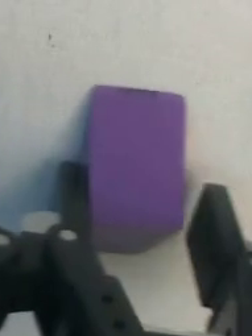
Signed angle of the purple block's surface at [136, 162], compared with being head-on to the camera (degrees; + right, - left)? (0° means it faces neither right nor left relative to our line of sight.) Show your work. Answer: Normal (right, down, forward): x=0.26, y=-0.16, z=-0.95
Result: 16
